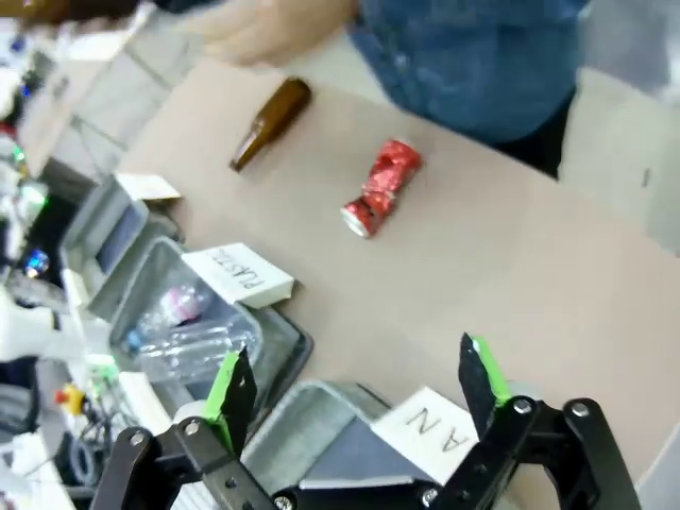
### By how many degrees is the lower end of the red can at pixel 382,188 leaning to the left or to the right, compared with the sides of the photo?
Left by 29 deg.

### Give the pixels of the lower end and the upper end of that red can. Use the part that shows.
357,233 and 407,144

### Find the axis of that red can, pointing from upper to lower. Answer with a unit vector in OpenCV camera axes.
[-0.49, 0.87, -0.06]

